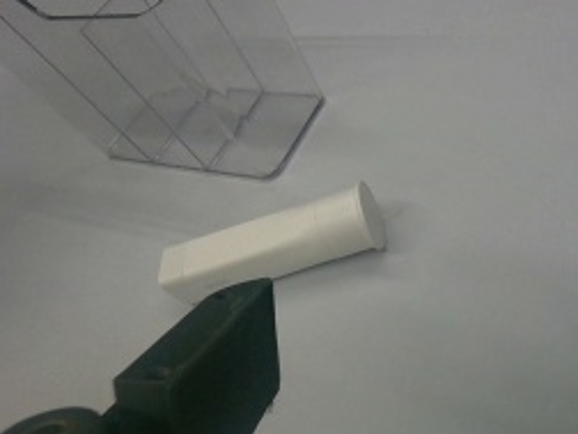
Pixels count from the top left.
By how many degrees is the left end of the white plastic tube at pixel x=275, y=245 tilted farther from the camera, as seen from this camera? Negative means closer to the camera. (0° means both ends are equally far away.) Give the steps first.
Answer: Ends: left x=159, y=280; right x=381, y=214
Axis, right to left (right, down, forward): (-0.88, 0.29, 0.38)
Result: 26
